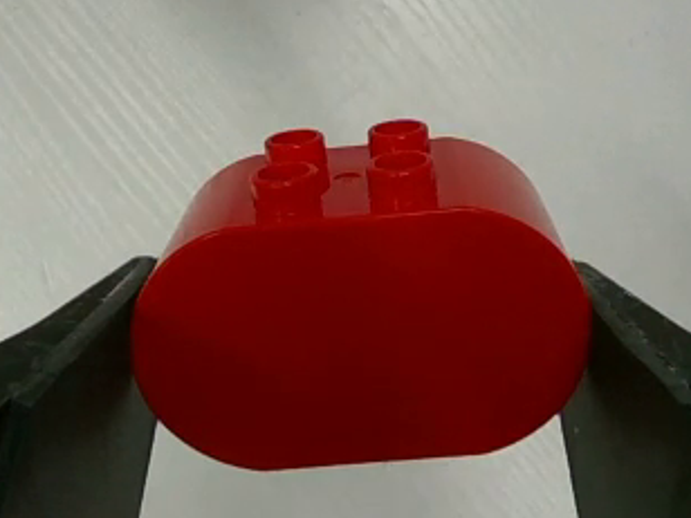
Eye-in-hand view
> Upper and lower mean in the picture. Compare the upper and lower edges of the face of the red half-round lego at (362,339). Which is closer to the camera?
upper
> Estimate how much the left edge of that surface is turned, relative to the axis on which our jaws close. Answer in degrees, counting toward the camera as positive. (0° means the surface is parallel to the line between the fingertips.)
0
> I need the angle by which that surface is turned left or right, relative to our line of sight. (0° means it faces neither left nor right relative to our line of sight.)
left by 1 deg
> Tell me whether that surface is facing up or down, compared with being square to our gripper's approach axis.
up
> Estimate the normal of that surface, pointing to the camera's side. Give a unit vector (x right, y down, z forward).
(-0.03, 0.38, -0.93)
